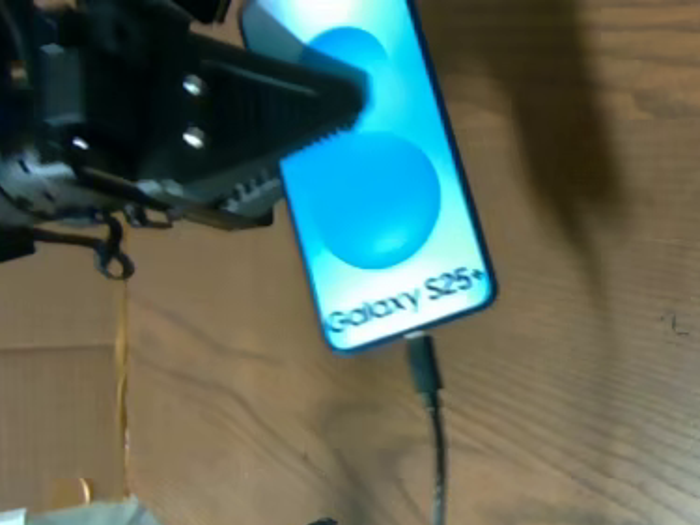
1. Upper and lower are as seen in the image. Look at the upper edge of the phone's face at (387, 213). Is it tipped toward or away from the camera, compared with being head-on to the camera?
Away from the camera.
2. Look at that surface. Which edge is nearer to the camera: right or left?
The right edge.
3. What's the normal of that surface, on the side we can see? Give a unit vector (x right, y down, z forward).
(-0.46, -0.09, -0.88)
